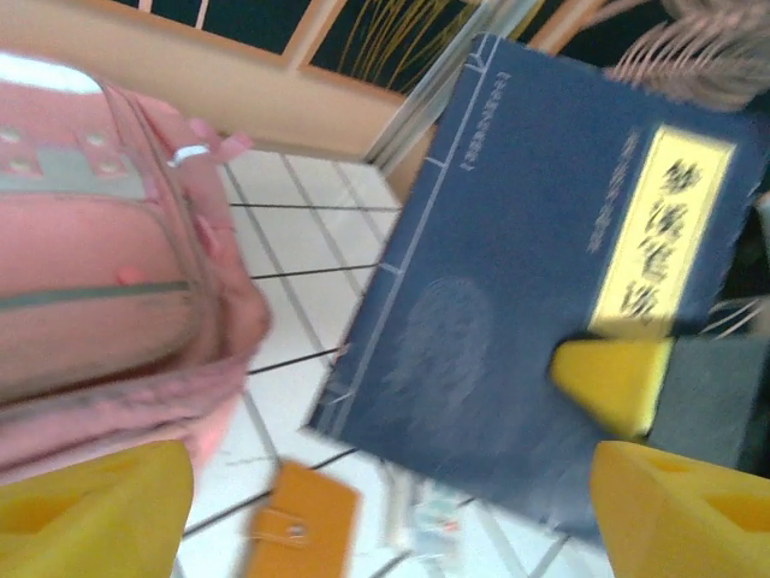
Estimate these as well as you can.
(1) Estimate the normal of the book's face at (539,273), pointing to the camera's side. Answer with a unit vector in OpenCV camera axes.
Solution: (0.03, -0.15, -0.99)
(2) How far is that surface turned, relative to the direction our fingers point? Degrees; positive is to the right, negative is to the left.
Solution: 2
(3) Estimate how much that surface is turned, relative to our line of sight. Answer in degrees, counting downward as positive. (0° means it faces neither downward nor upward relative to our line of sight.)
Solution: -11
